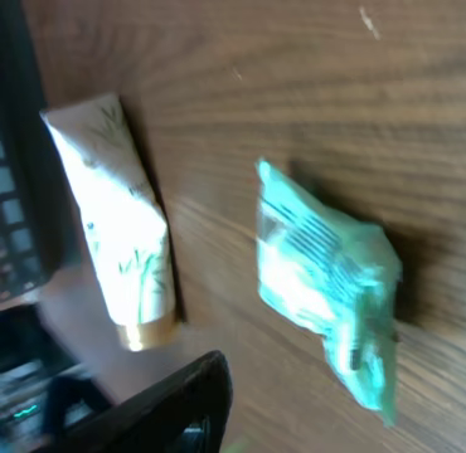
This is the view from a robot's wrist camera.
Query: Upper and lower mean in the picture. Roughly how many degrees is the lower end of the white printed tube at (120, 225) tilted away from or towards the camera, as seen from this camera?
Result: 18° away
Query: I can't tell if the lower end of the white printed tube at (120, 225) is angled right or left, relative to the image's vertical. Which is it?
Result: right
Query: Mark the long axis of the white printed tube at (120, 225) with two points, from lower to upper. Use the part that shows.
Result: (155, 345) and (82, 96)
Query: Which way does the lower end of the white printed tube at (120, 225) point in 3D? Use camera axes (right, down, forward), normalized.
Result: x=0.16, y=0.93, z=0.34
